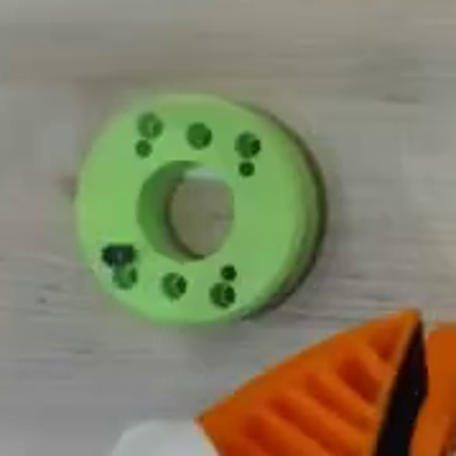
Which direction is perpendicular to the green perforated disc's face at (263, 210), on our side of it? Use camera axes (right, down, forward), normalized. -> x=-0.43, y=-0.03, z=-0.90
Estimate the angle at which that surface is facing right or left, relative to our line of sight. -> 23 degrees left
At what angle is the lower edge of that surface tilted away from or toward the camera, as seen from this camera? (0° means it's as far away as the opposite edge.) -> 3 degrees toward the camera
